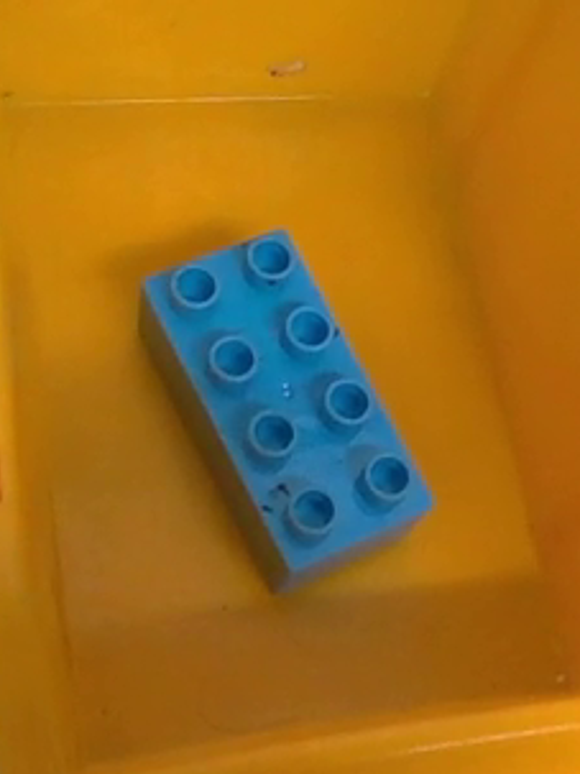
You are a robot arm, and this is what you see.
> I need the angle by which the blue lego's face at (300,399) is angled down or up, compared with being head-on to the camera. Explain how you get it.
Normal (right, down, forward): (0.16, -0.42, -0.89)
Result: Up by 25 deg
